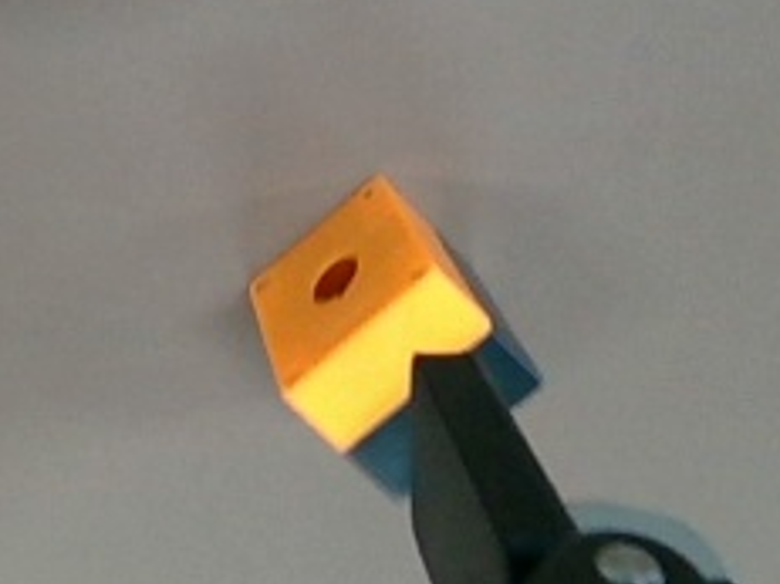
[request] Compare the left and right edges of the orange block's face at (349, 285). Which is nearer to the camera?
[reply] right
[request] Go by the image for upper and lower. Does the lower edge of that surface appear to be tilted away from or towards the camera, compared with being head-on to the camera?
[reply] towards
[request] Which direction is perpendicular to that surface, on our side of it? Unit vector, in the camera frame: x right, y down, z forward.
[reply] x=-0.59, y=-0.59, z=-0.55
